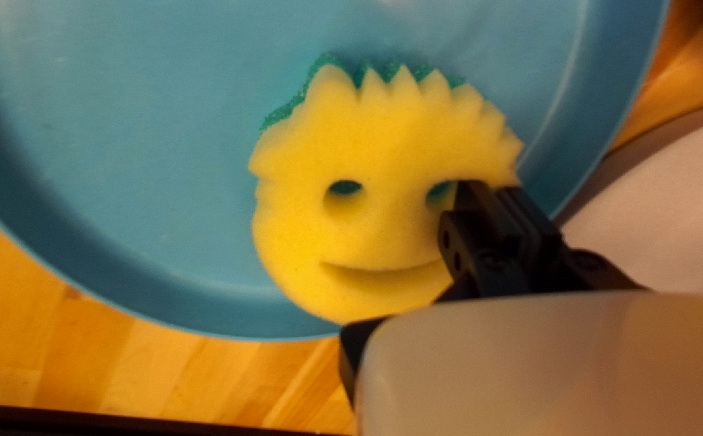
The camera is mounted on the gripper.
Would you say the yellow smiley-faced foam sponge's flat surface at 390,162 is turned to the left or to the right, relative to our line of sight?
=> right
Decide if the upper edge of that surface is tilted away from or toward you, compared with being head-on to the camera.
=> toward
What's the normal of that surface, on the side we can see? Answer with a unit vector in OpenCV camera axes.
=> (0.17, 0.48, -0.86)
